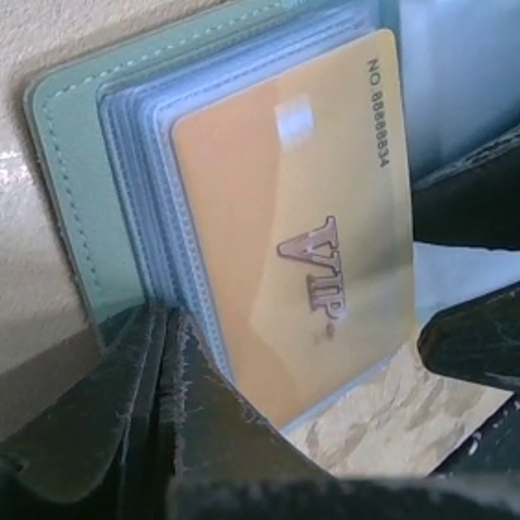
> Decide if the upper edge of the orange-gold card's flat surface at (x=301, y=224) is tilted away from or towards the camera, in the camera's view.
towards
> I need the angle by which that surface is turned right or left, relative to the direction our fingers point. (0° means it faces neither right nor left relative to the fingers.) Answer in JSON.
{"direction": "right", "degrees": 33}
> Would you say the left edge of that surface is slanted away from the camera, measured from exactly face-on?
no
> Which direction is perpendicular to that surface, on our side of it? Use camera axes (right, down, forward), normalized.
x=0.57, y=0.38, z=-0.73
